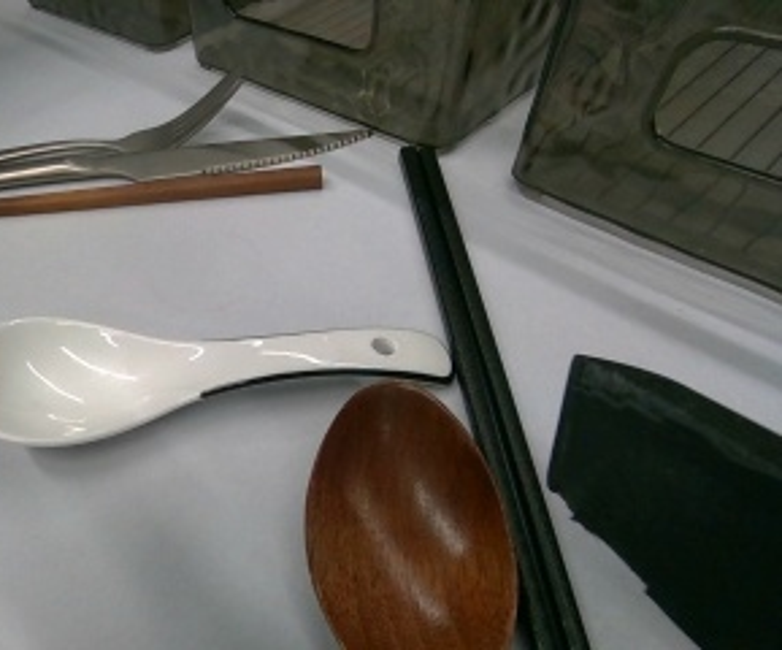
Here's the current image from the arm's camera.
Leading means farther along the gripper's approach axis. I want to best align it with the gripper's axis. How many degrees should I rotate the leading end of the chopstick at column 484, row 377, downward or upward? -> Turn it downward by 31 degrees.
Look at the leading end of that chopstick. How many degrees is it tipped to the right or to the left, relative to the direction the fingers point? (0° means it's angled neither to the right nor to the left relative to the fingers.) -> To the right by 3 degrees.
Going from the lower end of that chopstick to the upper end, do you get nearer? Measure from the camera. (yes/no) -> No.
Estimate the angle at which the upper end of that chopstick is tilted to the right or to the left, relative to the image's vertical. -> To the left by 17 degrees.
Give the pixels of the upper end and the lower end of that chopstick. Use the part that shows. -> column 411, row 145 and column 569, row 649
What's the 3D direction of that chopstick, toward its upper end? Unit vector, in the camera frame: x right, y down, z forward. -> (-0.15, -0.76, 0.64)
